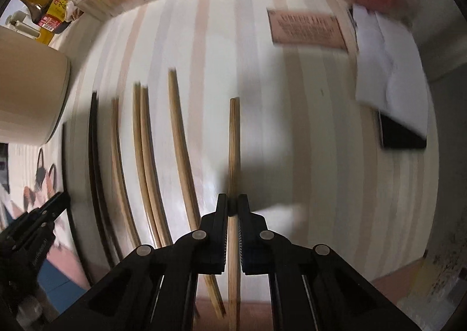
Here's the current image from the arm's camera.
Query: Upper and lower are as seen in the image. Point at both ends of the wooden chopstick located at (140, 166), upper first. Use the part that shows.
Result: (136, 83) and (158, 247)
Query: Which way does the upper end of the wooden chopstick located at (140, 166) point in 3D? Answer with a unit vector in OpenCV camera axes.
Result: (-0.16, -0.99, -0.01)
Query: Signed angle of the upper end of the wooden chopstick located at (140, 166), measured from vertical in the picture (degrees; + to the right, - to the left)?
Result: -7
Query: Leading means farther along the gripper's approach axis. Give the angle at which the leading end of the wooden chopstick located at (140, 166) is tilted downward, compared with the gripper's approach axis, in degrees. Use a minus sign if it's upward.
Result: -72
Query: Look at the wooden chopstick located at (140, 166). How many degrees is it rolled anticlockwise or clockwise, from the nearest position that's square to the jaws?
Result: 10° anticlockwise
